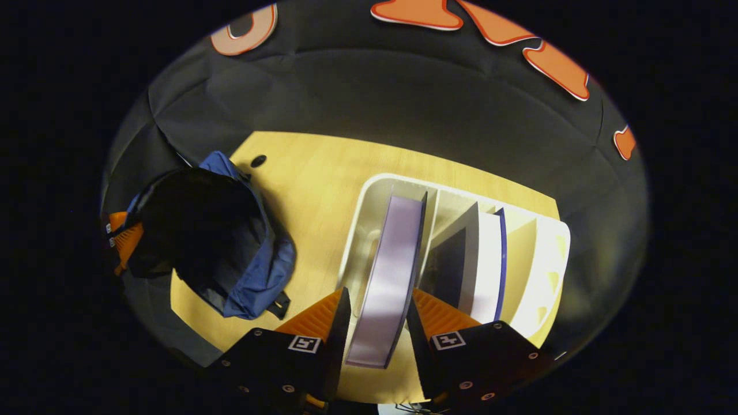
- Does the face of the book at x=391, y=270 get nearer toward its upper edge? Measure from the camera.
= no
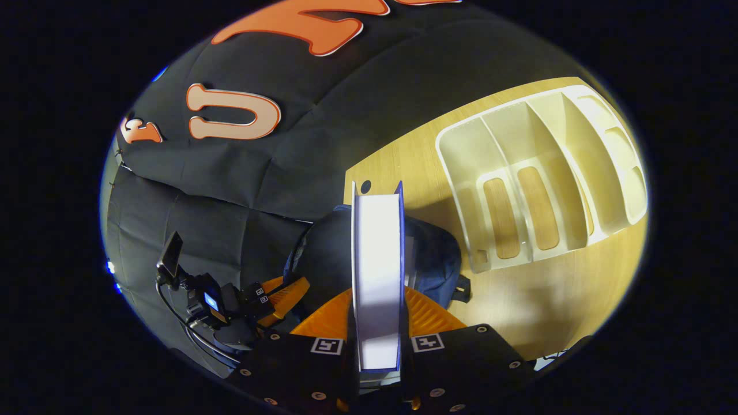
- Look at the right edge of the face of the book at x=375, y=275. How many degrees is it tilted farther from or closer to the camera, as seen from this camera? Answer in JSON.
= {"direction": "farther", "degrees": 2}
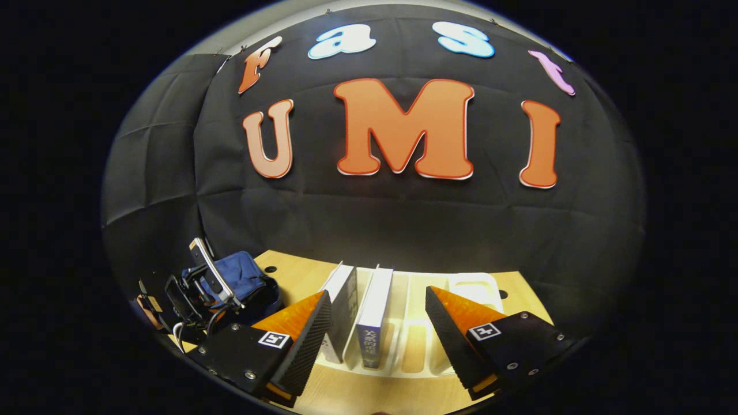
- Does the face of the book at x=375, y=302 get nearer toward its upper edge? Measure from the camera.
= no
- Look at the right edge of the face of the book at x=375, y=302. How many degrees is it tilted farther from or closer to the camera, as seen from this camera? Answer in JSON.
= {"direction": "farther", "degrees": 2}
